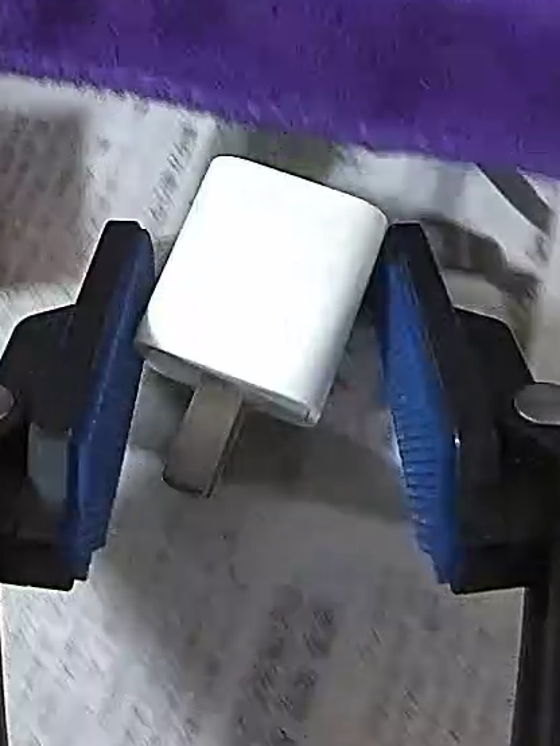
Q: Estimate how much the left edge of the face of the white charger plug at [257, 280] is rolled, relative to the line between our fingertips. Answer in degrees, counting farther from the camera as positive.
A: 2
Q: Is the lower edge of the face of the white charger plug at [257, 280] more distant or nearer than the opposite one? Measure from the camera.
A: nearer
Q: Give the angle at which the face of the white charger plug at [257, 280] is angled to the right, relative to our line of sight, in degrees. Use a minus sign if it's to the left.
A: -3
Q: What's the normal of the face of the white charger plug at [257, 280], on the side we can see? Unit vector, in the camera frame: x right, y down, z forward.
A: (-0.02, -0.23, -0.97)
